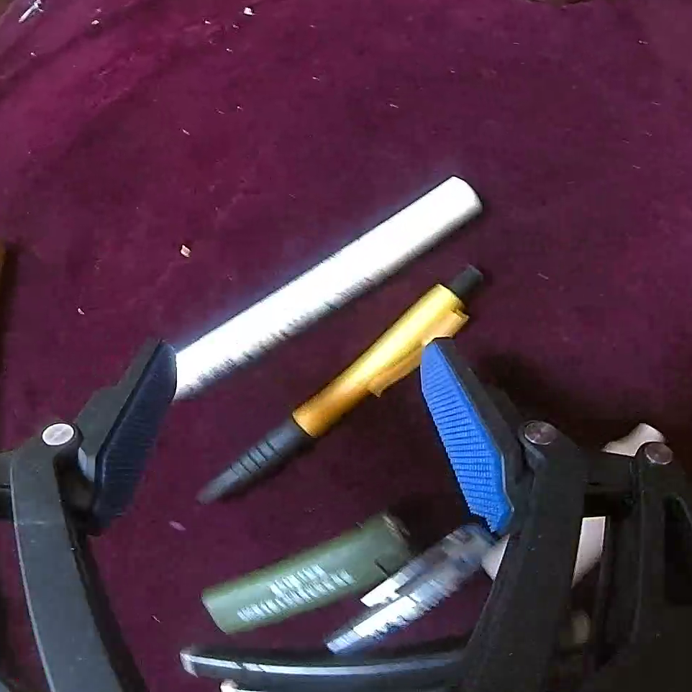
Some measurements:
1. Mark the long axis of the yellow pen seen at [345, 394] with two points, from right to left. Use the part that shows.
[480, 272] and [199, 501]
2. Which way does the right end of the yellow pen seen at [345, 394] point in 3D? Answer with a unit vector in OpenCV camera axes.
[0.75, -0.65, -0.12]
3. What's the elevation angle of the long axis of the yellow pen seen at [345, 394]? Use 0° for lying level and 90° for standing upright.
1 degree
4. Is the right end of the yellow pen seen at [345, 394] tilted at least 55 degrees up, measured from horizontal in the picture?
No
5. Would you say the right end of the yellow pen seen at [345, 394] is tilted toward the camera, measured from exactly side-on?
Yes
